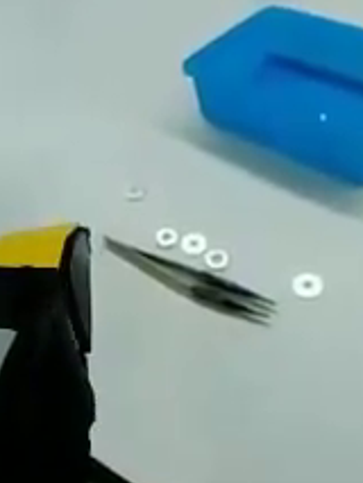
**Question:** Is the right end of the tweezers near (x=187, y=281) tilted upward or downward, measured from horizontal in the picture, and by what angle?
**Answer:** 23° downward.

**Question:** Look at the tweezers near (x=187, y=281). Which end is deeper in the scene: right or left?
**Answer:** The left end.

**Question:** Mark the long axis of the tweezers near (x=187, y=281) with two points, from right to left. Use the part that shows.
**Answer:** (x=274, y=314) and (x=103, y=240)

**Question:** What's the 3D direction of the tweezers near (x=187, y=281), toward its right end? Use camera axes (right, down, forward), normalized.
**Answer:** (0.82, 0.32, -0.48)

